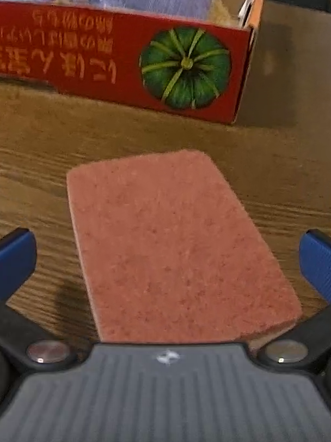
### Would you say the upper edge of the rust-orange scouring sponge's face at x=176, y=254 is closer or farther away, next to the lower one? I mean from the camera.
Farther away.

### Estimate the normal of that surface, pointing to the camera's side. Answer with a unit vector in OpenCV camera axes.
[0.05, -0.67, -0.74]

